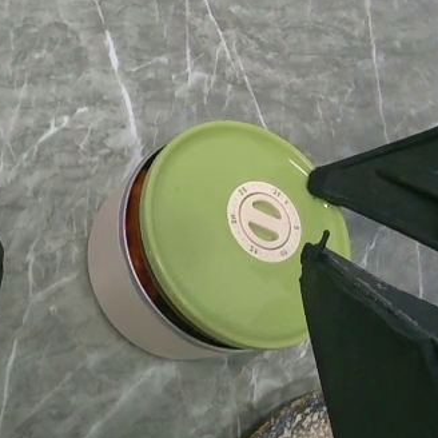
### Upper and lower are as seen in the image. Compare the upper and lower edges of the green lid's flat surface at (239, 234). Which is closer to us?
the lower edge

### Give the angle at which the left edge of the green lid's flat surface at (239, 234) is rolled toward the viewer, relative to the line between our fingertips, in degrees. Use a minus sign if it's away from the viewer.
26

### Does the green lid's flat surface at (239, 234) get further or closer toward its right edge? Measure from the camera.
further

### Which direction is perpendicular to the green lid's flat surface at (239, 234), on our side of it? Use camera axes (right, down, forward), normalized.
(0.51, -0.33, -0.80)

